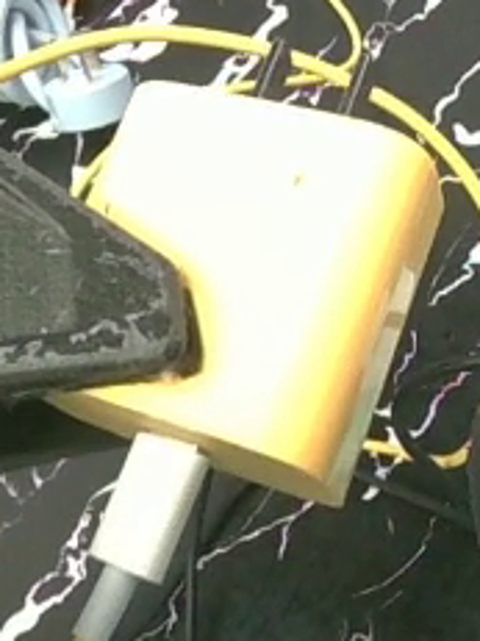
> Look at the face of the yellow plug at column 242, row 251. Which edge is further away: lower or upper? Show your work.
Normal (right, down, forward): (-0.26, -0.33, -0.91)
Result: the upper edge
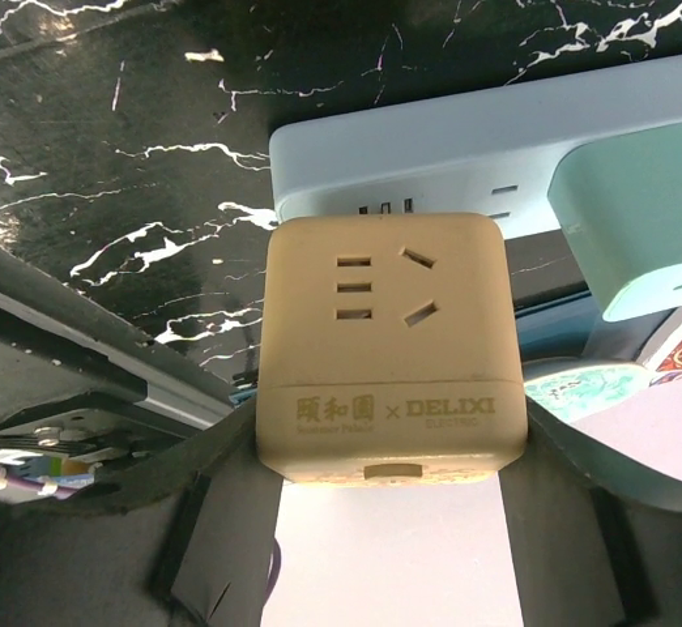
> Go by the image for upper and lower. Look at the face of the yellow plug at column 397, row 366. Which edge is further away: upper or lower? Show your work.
Normal (right, down, forward): (-0.09, -0.38, -0.92)
Result: the upper edge
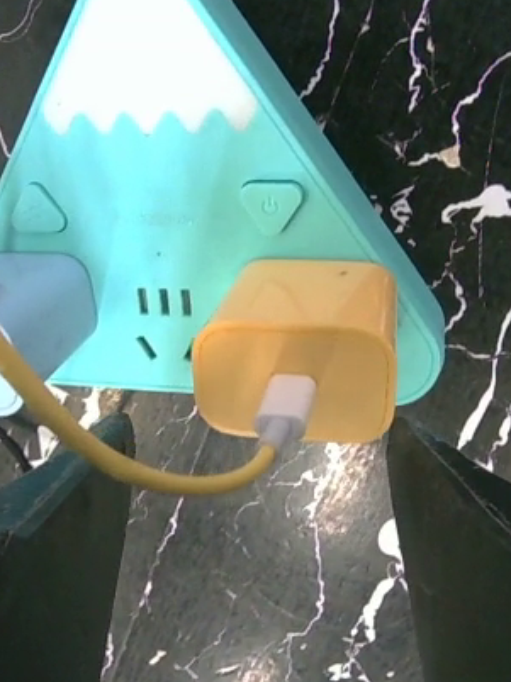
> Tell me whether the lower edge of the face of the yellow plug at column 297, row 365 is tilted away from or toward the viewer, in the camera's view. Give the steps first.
Normal (right, down, forward): (-0.23, 0.31, -0.92)
Result: away from the viewer
